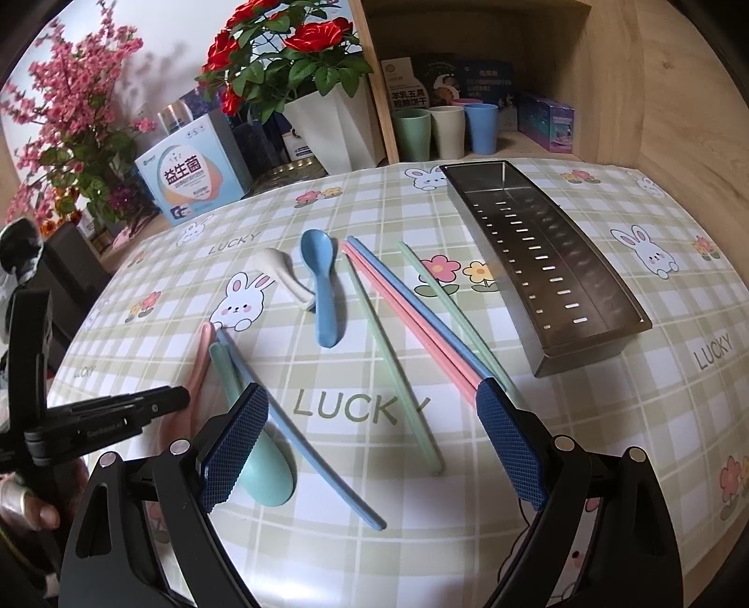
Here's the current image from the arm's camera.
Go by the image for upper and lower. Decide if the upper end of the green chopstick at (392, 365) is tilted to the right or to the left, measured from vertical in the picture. left
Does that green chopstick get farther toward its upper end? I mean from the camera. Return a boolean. true
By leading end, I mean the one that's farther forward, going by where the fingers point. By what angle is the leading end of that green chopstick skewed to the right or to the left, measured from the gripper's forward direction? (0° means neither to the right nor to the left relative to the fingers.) 19 degrees left
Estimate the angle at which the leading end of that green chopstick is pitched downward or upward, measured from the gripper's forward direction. 30 degrees up
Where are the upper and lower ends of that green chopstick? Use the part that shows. (345, 255) and (439, 474)
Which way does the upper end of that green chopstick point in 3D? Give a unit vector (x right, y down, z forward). [-0.30, -0.66, 0.68]
